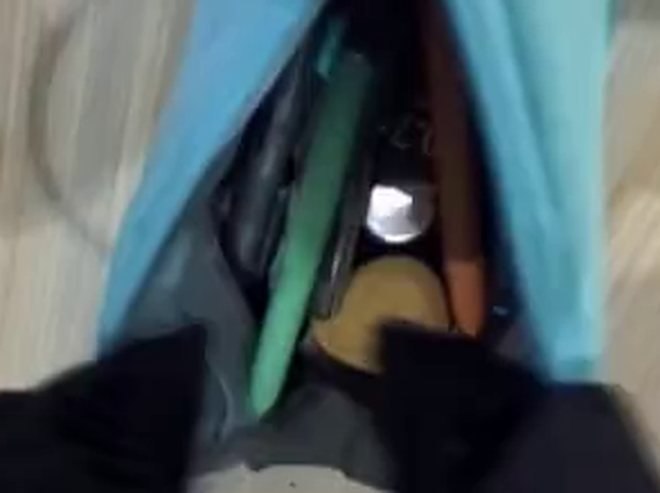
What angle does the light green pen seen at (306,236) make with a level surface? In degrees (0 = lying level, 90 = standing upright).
1°

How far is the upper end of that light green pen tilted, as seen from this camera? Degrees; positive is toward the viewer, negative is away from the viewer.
29

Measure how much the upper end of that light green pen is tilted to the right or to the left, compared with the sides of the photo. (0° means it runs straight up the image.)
Right by 15°

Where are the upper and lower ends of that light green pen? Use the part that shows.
(356,52) and (258,415)

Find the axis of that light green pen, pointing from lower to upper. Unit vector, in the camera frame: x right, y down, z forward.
[0.25, -0.85, -0.46]

